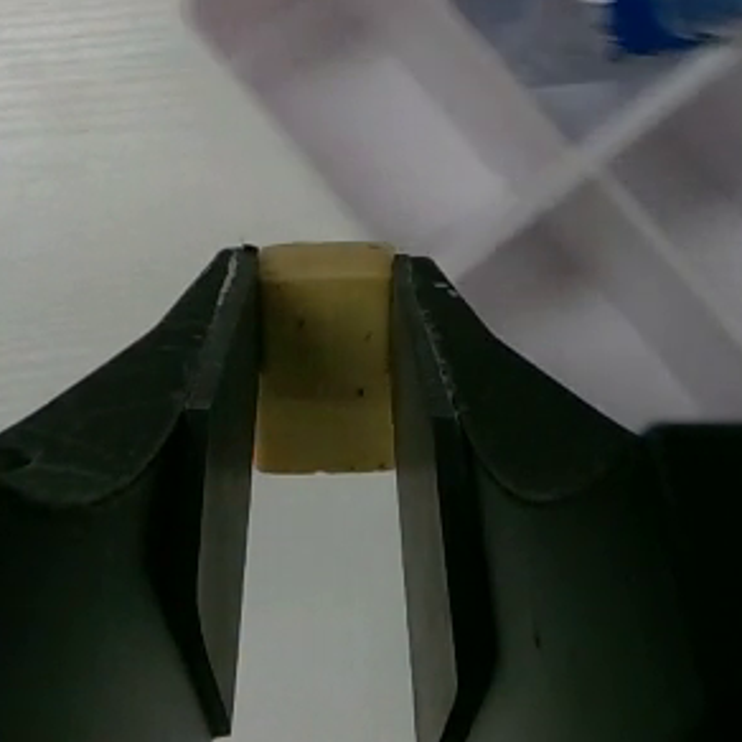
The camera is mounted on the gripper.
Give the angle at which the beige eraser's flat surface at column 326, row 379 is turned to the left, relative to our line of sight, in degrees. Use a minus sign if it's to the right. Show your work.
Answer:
Normal (right, down, forward): (0.10, 0.34, -0.94)
Result: -3
